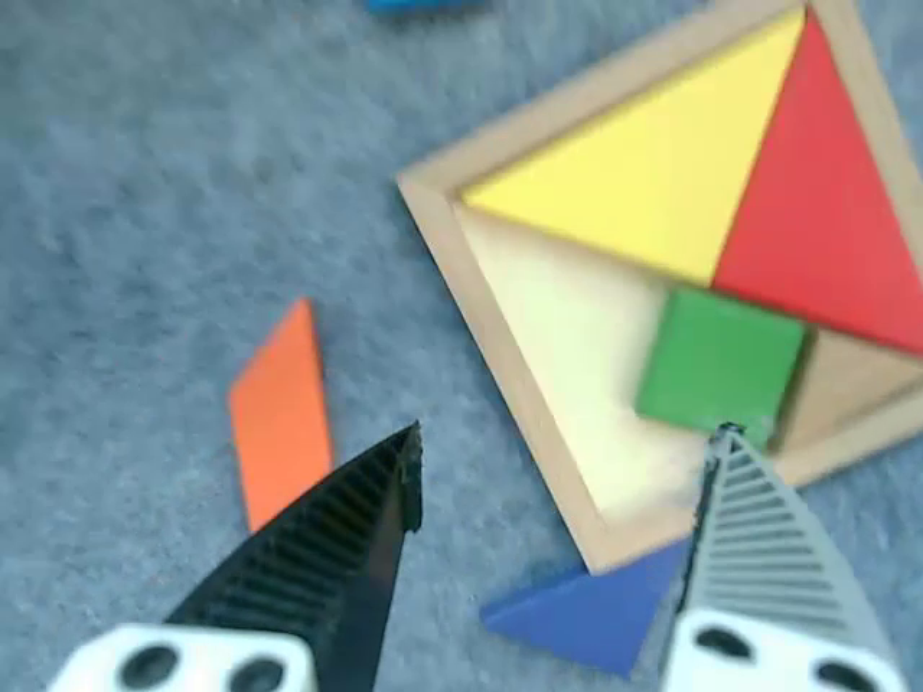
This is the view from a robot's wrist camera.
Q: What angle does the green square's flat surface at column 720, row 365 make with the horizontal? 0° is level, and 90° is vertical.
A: 2 degrees
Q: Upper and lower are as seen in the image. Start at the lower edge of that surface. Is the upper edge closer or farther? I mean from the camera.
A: closer
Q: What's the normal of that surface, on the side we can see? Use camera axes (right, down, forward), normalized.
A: (-0.07, 0.15, -0.99)
